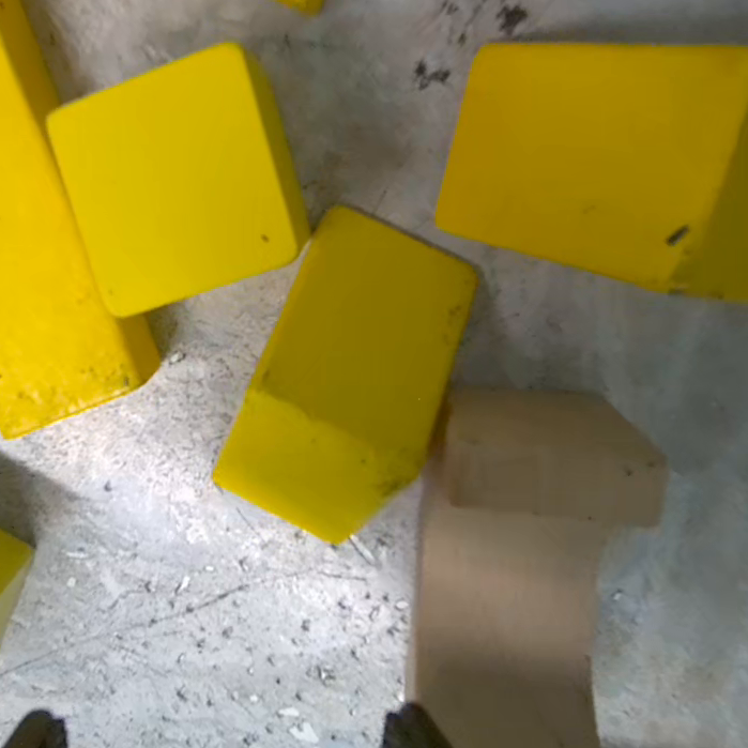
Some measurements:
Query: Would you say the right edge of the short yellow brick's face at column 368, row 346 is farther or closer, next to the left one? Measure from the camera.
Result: Farther
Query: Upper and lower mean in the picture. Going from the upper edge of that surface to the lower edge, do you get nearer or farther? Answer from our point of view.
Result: Nearer
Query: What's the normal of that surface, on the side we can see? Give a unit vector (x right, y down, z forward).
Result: x=0.35, y=-0.37, z=-0.86
